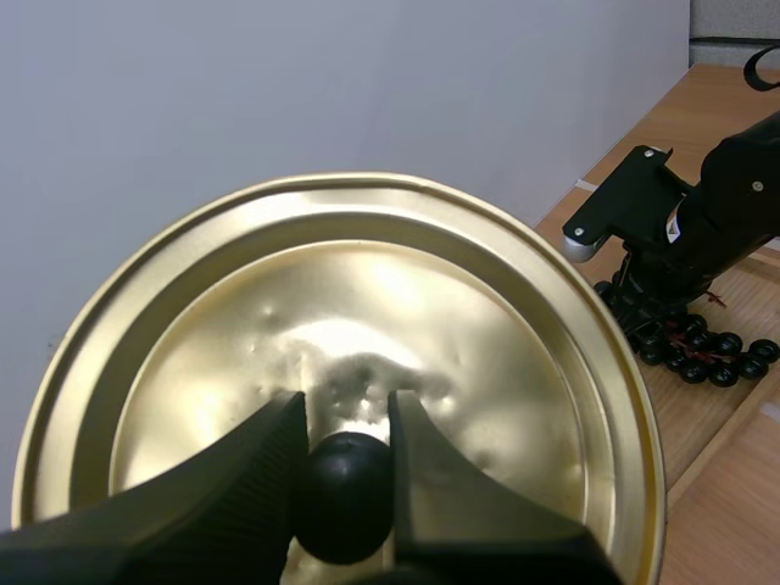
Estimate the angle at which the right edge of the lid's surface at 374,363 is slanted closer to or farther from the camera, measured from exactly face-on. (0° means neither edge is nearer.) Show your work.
Normal (right, down, forward): x=-0.04, y=-0.14, z=-0.99
Result: closer by 4°
